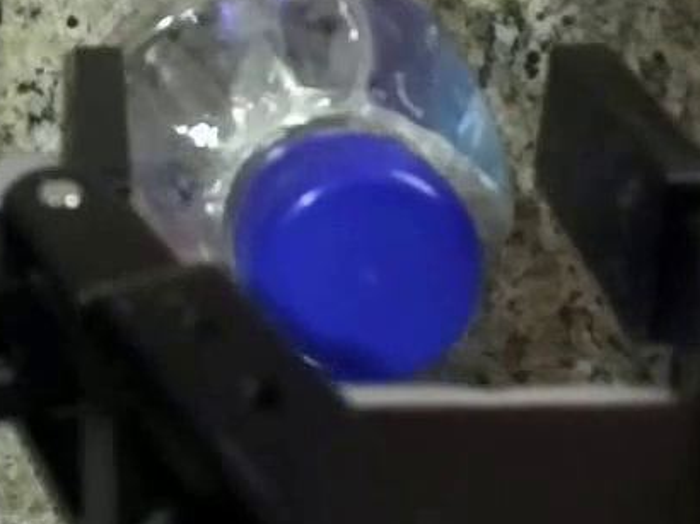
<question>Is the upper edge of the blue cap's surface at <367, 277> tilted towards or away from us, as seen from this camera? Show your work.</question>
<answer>Normal (right, down, forward): (0.23, 0.27, -0.94)
Result: Towards us.</answer>
